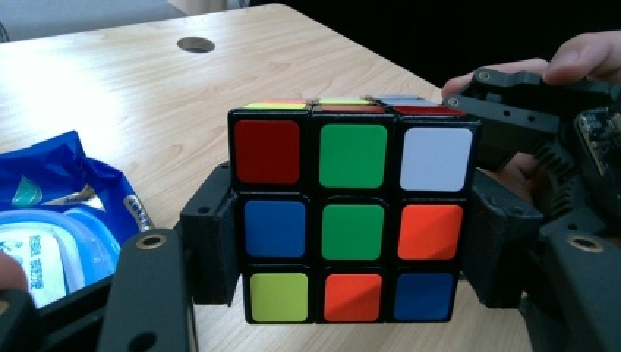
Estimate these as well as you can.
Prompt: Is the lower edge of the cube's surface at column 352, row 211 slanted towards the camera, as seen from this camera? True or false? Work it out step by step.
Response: Normal (right, down, forward): (-0.01, 0.24, -0.97)
Result: false

